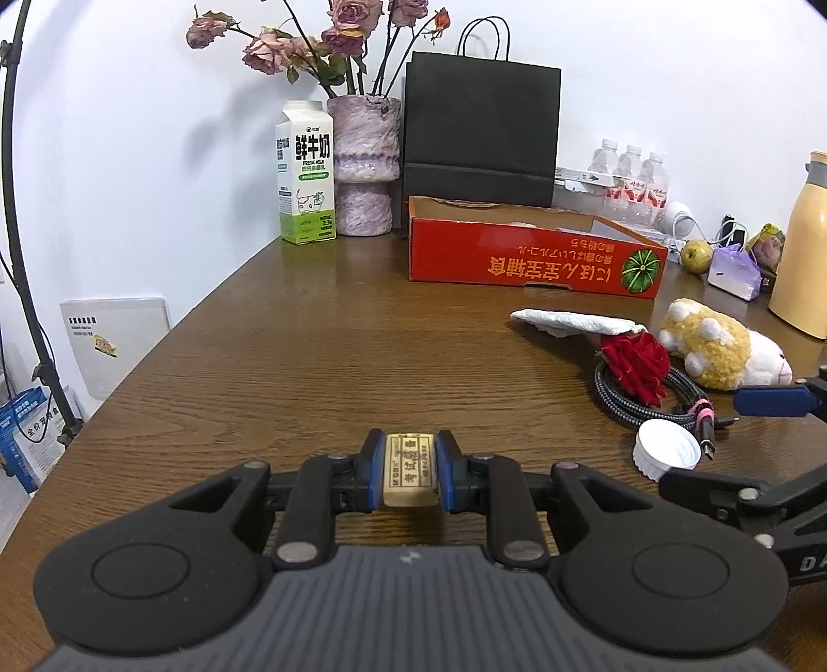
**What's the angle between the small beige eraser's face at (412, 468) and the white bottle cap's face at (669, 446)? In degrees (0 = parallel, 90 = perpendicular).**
2 degrees

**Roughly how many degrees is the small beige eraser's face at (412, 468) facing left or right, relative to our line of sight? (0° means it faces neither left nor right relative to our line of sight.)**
1 degree right

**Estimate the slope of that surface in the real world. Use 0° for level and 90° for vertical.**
4 degrees

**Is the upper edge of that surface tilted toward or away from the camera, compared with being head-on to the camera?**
away from the camera

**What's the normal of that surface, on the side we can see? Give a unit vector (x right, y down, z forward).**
(0.01, -0.86, -0.51)

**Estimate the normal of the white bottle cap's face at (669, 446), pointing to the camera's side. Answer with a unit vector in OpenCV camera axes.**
(0.04, -0.87, -0.50)

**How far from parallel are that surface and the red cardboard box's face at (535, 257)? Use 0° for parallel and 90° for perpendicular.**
90 degrees

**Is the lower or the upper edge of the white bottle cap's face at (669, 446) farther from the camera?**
the upper edge

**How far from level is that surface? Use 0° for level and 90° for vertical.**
3 degrees

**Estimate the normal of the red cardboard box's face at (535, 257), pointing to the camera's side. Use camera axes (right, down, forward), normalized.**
(0.01, 0.49, -0.87)

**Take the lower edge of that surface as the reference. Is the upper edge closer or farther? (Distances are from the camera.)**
closer

